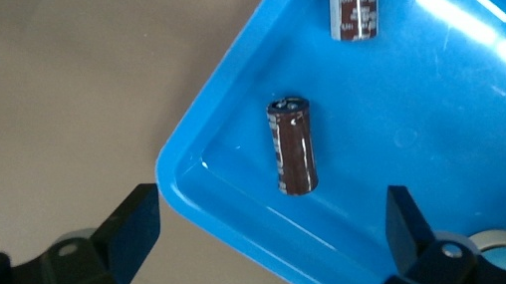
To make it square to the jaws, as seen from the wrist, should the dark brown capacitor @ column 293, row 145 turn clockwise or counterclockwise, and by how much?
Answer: turn it 7 degrees CW
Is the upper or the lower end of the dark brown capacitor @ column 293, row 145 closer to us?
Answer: upper
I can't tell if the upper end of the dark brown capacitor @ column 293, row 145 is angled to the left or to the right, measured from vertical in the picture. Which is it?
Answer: left
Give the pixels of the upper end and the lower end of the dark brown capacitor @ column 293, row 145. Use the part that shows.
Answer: column 285, row 97 and column 300, row 194
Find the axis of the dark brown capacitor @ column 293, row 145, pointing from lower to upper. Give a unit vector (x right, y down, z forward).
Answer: x=-0.17, y=-0.91, z=-0.37
